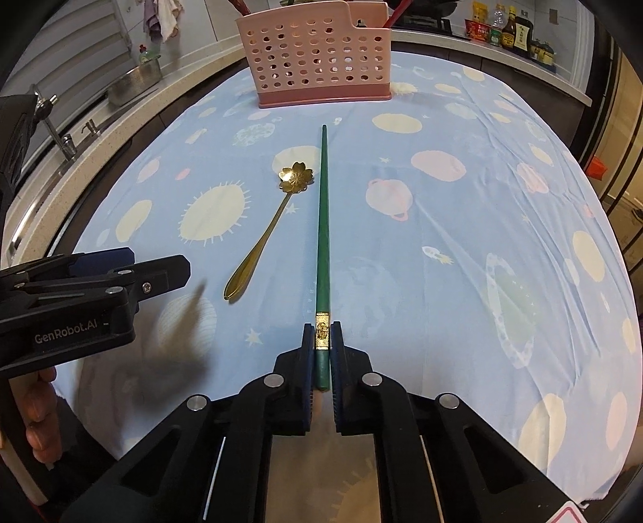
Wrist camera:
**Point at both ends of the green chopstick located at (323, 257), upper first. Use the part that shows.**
(324, 124) and (322, 390)

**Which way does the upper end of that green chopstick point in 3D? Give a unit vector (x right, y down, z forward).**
x=0.01, y=-0.84, z=0.54

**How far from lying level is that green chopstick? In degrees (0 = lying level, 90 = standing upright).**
1°

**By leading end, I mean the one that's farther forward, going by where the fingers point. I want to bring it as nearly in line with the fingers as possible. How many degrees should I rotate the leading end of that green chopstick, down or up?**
turn it down by 45°

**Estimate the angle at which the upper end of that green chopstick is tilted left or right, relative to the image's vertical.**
0°

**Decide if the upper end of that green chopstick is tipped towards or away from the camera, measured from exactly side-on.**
away

